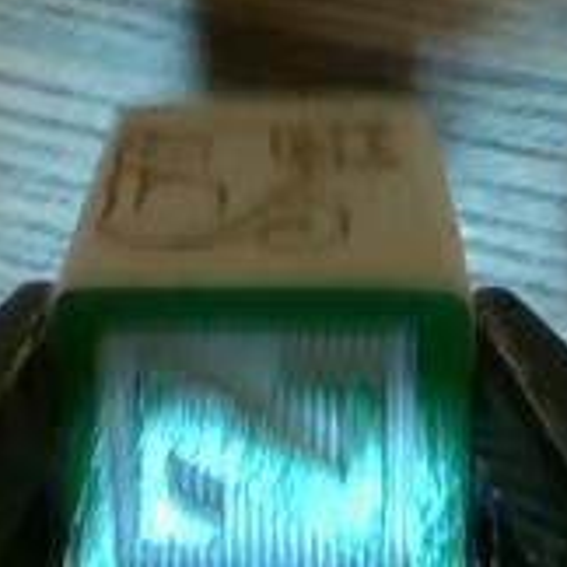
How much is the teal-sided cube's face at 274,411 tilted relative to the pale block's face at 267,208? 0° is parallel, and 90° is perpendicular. 81 degrees
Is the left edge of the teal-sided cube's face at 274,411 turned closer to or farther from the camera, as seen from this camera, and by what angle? Farther from the camera by 1 degree
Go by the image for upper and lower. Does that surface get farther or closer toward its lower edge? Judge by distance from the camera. Farther
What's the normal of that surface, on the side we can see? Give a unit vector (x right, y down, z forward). x=0.00, y=0.37, z=-0.93
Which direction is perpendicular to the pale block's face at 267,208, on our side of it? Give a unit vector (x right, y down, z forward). x=0.00, y=-0.86, z=-0.51
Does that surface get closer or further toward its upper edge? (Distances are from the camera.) Further
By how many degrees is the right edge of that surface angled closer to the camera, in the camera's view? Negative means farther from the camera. 1
